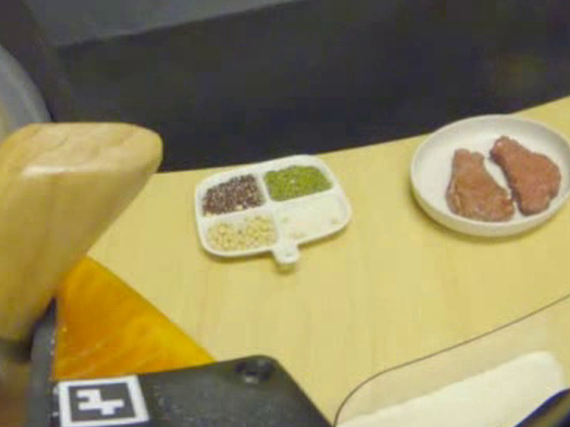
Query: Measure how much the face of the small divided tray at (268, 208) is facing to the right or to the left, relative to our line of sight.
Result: 5° left.
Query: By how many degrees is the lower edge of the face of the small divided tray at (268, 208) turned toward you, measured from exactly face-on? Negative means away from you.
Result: 49
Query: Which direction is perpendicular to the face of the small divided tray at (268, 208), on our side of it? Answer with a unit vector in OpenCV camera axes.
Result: (-0.04, -0.75, -0.66)
